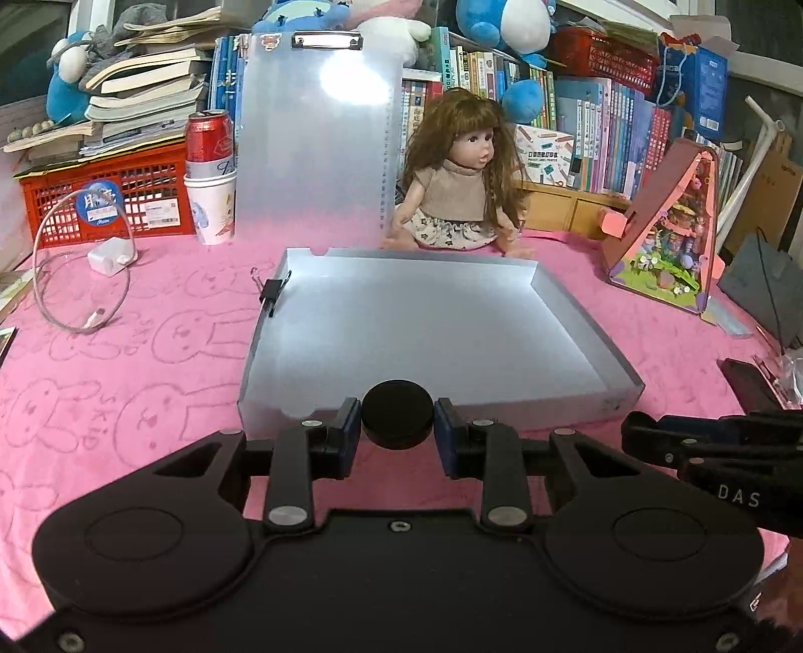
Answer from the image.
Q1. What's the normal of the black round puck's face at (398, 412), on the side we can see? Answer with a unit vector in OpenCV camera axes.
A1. x=-0.01, y=-0.73, z=-0.68

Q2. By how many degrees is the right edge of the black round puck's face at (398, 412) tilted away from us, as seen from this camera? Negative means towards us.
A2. -1

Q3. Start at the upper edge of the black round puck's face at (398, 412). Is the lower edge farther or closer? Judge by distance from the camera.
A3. closer

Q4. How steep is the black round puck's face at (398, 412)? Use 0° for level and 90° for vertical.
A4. 10 deg

